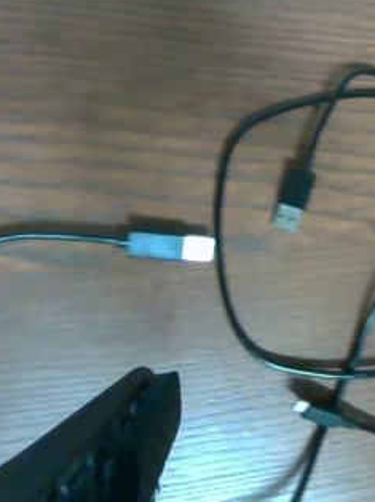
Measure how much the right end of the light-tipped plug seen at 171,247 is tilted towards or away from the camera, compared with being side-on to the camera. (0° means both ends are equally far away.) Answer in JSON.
{"direction": "away", "degrees": 5}

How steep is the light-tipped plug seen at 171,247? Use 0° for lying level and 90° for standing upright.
3°

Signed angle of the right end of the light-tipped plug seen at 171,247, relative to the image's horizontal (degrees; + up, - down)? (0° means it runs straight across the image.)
-4

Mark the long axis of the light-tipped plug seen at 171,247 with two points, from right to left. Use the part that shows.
214,250 and 126,244

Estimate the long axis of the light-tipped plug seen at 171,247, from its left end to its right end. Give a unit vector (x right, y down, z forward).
(0.99, 0.07, 0.12)

